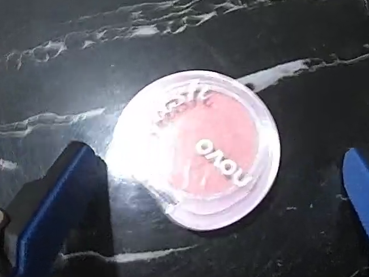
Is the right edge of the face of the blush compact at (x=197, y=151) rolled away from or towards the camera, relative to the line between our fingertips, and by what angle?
Towards by 1°.

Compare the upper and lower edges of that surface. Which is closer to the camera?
Lower.

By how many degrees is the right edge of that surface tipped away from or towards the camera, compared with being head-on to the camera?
Towards by 4°.

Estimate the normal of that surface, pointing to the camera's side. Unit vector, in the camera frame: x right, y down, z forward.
x=-0.11, y=-0.26, z=-0.96

